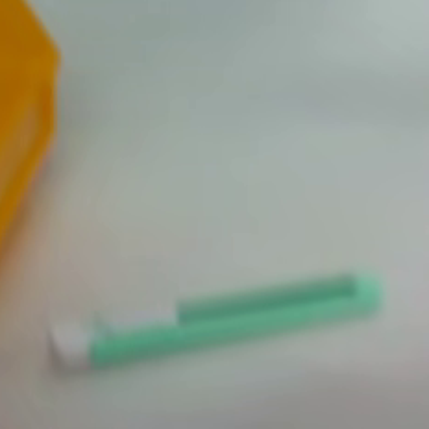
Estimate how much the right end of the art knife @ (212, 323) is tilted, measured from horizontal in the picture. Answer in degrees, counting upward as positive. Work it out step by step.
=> Ends: right (380, 288); left (53, 357)
Result: 12
